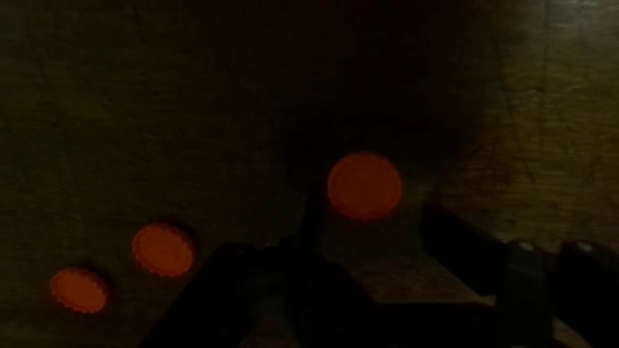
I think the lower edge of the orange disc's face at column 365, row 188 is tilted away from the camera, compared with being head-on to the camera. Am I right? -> yes
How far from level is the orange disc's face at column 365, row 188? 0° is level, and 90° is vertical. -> 15°
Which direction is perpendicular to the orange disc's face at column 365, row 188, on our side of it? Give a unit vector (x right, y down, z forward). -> x=-0.28, y=0.27, z=-0.92
